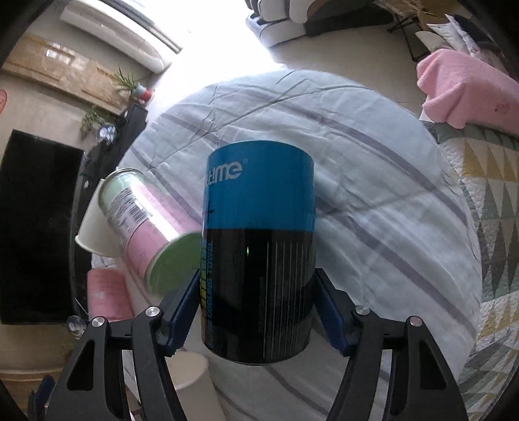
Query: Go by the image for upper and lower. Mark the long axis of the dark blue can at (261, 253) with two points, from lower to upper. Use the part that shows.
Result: (260, 364) and (260, 140)
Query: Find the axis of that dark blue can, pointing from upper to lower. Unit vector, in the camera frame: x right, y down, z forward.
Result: x=0.00, y=0.99, z=-0.16
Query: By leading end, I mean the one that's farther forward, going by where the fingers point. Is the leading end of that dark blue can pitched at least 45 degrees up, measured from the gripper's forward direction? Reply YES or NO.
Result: YES
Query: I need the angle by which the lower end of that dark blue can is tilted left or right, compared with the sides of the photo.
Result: 0 degrees
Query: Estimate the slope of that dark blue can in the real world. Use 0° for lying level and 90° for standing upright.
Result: 1 degree
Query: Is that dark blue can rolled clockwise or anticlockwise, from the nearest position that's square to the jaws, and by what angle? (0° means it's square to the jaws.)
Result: 0 degrees
